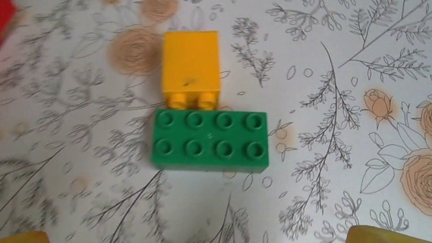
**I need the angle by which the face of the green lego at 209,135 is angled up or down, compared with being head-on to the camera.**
up by 16 degrees

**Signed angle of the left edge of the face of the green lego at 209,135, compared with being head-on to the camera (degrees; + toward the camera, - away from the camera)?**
4

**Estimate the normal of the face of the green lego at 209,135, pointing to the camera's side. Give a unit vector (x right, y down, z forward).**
[0.08, -0.32, -0.94]

